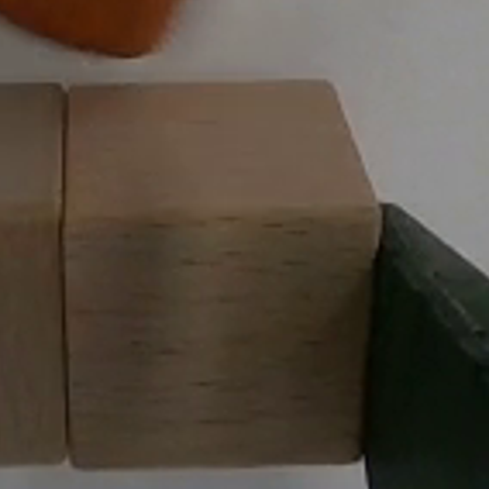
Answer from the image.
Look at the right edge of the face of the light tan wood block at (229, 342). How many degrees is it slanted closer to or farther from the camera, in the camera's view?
8° farther
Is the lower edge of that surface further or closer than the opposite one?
further
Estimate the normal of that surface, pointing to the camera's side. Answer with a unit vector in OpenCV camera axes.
[0.13, 0.53, -0.84]
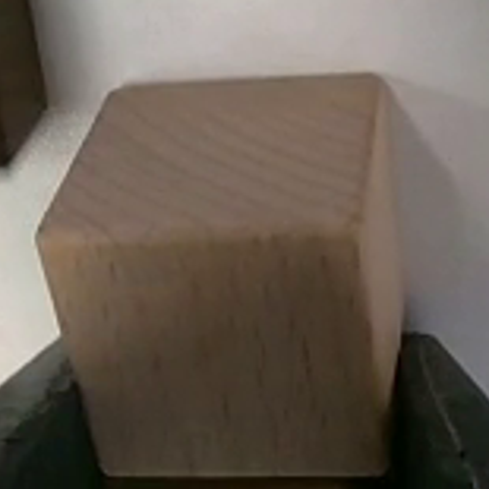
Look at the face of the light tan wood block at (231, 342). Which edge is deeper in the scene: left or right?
left
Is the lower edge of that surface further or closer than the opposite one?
further
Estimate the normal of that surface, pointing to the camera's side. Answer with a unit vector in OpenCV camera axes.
[-0.17, 0.58, -0.80]
